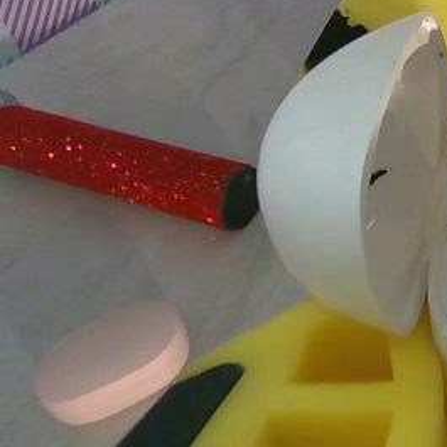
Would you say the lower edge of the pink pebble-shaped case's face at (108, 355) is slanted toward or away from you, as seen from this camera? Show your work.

Normal (right, down, forward): x=-0.29, y=-0.68, z=-0.68
Result: toward me

